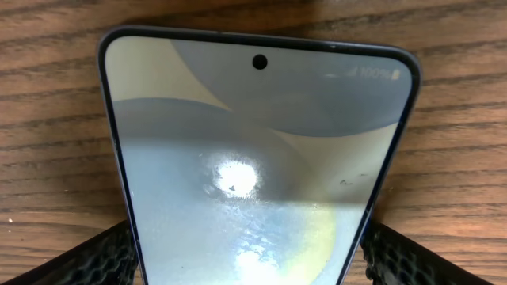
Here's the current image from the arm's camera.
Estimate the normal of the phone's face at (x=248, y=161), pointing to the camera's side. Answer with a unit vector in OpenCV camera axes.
[-0.01, 0.47, -0.88]
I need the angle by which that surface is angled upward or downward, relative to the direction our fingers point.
down by 2 degrees
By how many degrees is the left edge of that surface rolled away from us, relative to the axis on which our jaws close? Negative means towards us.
0
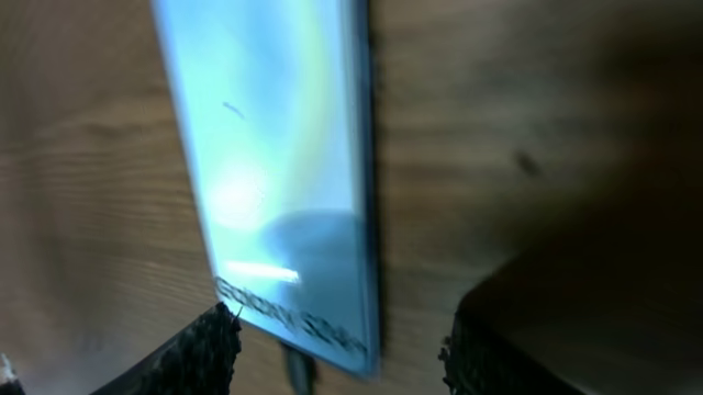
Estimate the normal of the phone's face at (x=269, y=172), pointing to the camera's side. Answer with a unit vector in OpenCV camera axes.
[-0.54, 0.31, -0.79]
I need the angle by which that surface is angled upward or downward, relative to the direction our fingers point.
up by 3 degrees
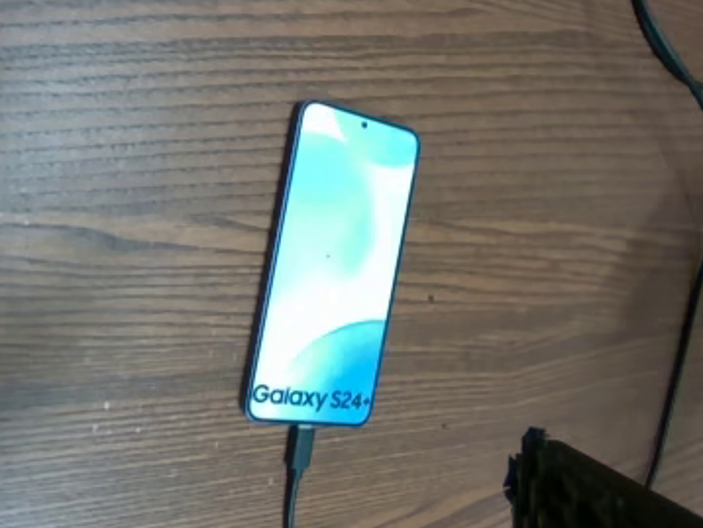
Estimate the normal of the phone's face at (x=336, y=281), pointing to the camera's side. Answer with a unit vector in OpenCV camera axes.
[0.57, 0.10, -0.82]
